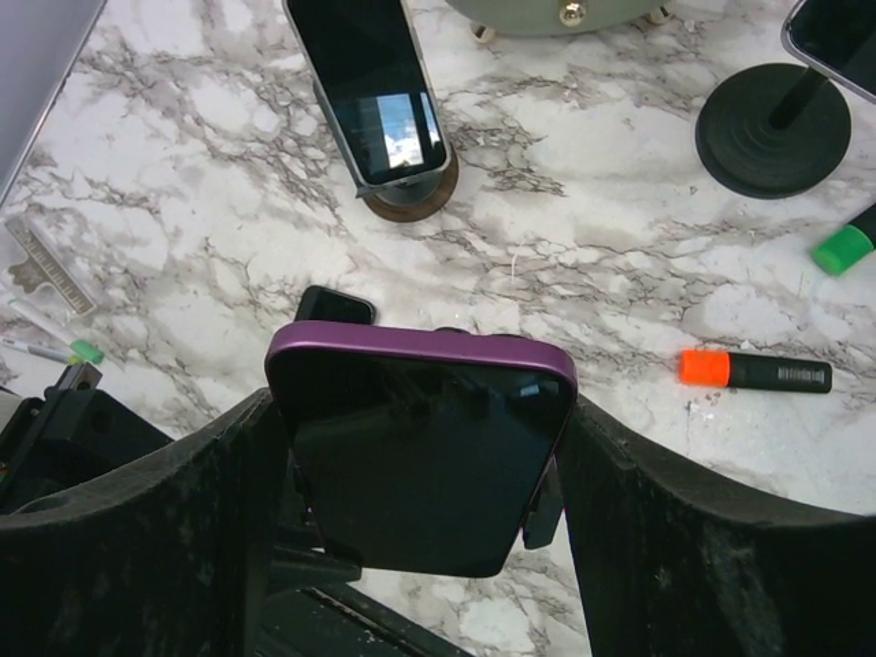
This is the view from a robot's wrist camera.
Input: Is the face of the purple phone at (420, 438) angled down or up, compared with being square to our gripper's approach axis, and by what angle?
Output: Up by 7°.
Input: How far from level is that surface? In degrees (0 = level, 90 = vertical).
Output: 51°.
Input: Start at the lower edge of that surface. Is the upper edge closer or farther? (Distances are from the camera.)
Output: Closer.
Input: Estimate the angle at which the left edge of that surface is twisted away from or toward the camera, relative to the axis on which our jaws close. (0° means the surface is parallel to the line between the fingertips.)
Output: Away by 3°.
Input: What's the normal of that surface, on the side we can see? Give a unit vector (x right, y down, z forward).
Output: (-0.06, 0.67, -0.74)
